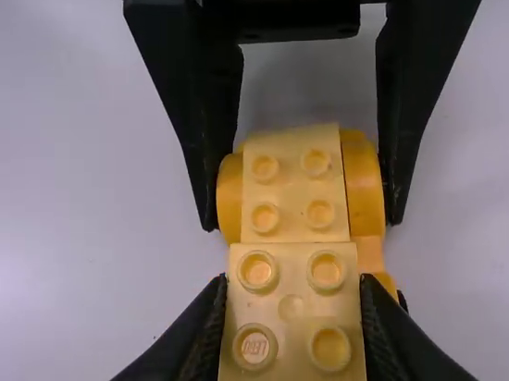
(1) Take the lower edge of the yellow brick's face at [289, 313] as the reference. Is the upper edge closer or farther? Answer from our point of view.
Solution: Farther.
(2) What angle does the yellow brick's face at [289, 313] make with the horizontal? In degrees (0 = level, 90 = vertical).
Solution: 7°.
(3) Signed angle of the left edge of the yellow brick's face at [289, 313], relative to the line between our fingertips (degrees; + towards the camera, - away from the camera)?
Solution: -3
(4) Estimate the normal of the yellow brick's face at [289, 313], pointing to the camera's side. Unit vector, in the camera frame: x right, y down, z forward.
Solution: x=-0.16, y=-0.47, z=-0.87
